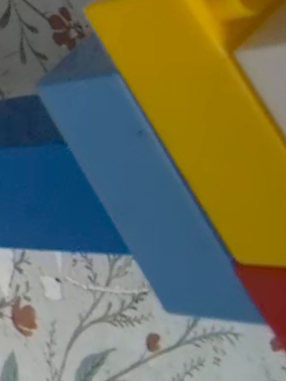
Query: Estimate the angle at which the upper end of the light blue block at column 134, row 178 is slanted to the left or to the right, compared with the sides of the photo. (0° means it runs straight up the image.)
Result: 30 deg left
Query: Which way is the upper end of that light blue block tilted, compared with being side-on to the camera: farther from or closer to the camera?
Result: Closer
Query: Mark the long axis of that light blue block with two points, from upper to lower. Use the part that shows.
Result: column 59, row 47 and column 222, row 329
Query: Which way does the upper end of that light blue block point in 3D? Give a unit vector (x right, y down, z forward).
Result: x=-0.35, y=-0.84, z=-0.41
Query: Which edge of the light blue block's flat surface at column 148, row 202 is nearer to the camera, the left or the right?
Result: Right
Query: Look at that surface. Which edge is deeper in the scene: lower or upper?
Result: Lower
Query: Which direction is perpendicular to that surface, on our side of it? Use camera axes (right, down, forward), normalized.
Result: x=-0.41, y=0.53, z=-0.74
